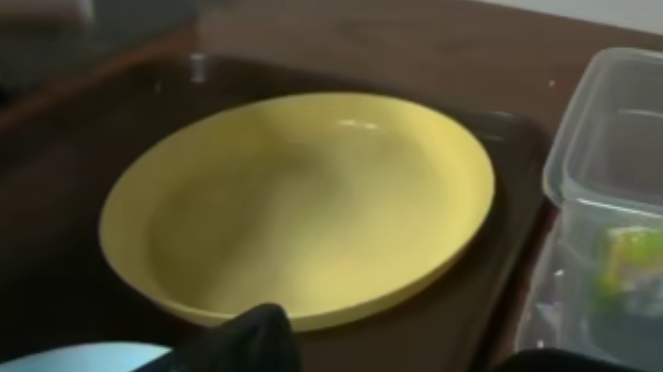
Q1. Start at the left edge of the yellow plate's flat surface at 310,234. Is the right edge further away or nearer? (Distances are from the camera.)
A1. nearer

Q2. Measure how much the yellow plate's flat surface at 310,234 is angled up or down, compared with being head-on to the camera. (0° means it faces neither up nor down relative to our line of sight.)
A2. up by 49°

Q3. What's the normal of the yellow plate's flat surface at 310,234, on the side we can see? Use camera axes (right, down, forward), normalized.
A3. [-0.10, -0.79, -0.60]

